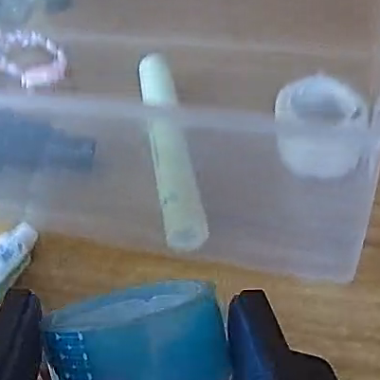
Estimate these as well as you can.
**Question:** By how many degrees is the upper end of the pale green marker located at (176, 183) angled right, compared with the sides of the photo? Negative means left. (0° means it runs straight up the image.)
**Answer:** -12

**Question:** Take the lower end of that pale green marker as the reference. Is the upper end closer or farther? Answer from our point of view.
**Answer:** Closer

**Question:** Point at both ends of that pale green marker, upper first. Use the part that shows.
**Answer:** (162, 116) and (190, 251)

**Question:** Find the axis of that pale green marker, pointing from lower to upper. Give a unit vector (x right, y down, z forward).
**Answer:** [-0.11, -0.62, -0.78]

